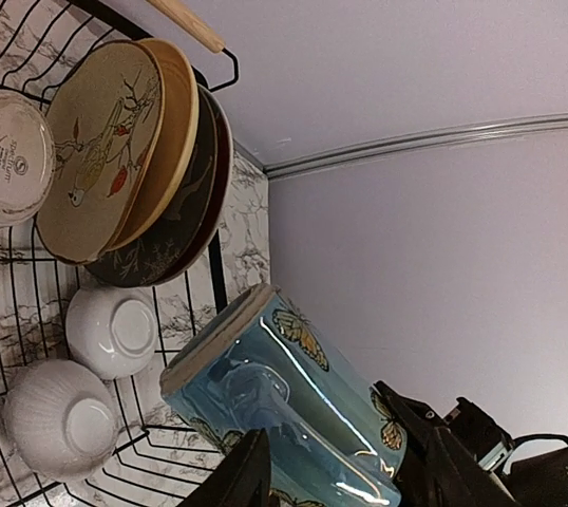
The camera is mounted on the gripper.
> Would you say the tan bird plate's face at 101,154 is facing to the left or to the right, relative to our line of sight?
To the left
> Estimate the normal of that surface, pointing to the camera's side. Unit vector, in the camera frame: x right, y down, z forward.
[-0.40, -0.01, -0.92]
